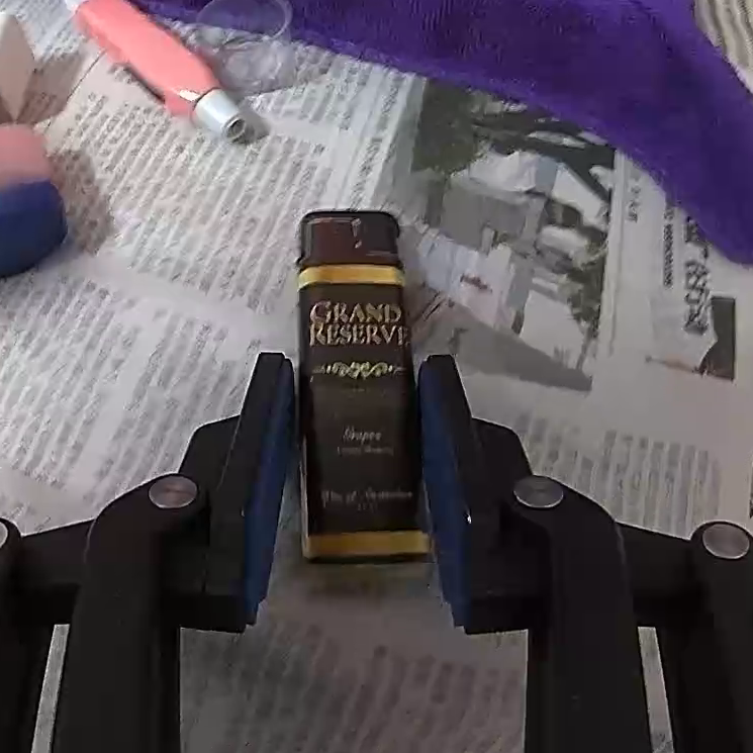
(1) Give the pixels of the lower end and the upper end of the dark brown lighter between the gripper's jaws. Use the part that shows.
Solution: [357, 559] and [353, 211]
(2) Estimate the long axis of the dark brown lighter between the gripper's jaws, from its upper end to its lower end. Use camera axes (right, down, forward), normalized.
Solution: x=0.03, y=0.93, z=-0.38
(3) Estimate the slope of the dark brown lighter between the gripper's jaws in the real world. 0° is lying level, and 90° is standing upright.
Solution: 2 degrees.
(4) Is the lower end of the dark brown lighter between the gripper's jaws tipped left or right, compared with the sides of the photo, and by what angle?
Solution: Right by 1 degree.
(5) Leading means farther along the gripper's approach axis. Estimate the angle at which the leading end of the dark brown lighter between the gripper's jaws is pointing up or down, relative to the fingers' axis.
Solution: Up by 38 degrees.
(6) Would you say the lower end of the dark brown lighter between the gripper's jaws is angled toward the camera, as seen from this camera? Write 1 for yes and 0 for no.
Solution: 1
